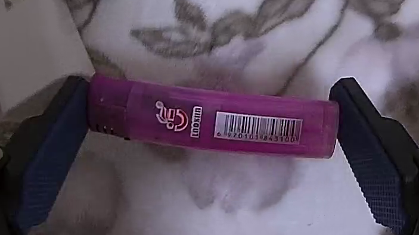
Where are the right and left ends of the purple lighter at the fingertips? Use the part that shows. x=338, y=132 and x=83, y=99
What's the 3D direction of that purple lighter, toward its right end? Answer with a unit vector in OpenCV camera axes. x=0.99, y=0.13, z=-0.07
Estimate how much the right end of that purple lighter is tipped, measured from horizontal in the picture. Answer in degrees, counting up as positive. -7
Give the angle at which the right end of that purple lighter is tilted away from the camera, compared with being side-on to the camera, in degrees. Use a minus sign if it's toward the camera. -4
